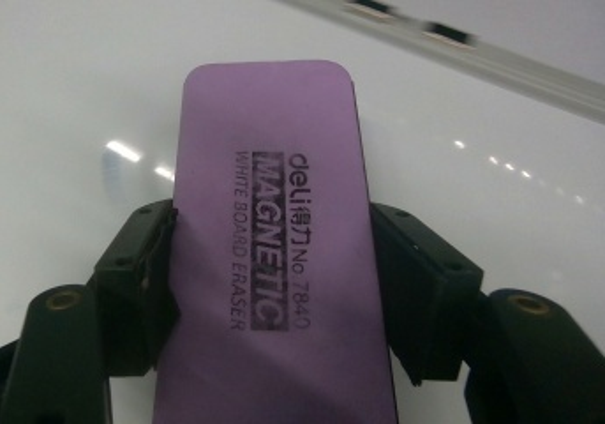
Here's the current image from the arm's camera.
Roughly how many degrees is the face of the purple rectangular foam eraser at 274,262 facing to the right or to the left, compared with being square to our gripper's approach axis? to the left by 7 degrees
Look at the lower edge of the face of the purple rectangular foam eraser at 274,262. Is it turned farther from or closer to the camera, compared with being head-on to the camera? closer to the camera
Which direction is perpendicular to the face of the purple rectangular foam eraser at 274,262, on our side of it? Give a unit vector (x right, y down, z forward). x=0.08, y=-0.32, z=-0.94
